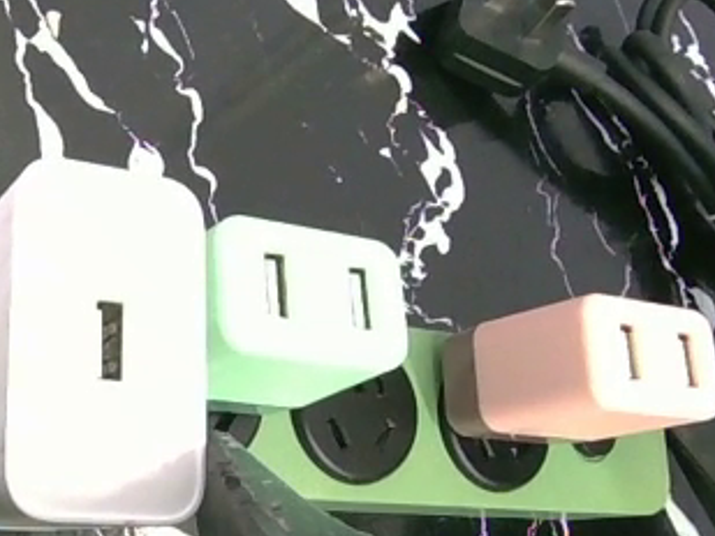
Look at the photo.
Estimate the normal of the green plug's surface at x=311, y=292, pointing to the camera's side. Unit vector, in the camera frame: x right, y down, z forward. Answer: x=0.61, y=-0.28, z=-0.75
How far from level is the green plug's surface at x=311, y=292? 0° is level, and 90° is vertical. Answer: 1°.
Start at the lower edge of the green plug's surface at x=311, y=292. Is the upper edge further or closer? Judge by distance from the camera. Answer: Further.
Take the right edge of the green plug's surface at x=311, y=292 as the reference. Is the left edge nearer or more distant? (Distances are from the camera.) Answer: Nearer.
